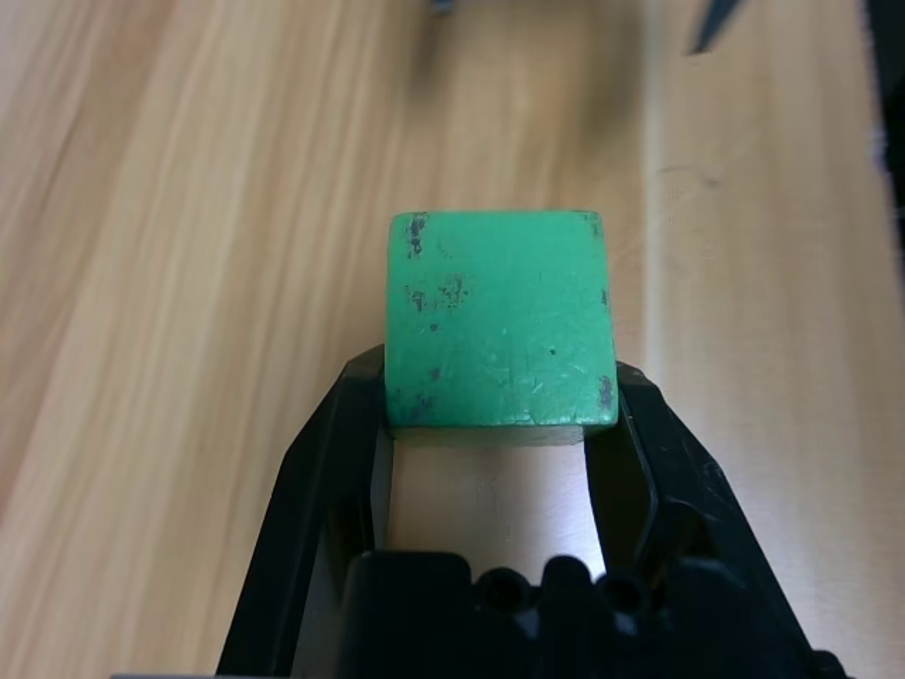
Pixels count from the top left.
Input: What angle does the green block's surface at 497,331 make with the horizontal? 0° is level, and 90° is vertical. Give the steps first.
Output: Normal (right, down, forward): (-0.01, -0.25, -0.97)
Up: (-0.08, -0.32, -0.94)
Result: 5 degrees.
